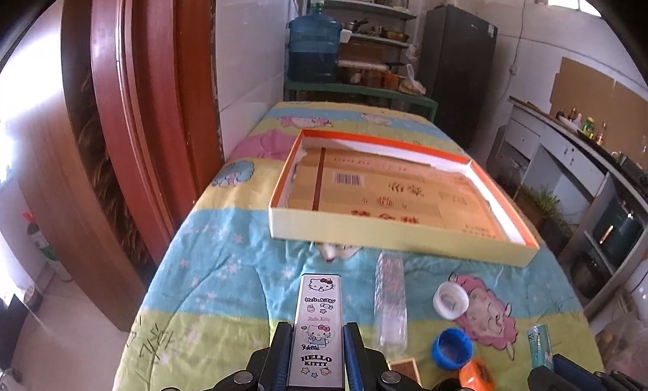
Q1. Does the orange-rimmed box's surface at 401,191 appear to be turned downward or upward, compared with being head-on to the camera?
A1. Up.

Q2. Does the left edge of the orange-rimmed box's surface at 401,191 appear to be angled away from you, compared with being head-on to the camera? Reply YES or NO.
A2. NO

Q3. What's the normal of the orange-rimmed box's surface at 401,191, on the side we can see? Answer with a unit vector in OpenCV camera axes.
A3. [0.08, -0.83, -0.55]

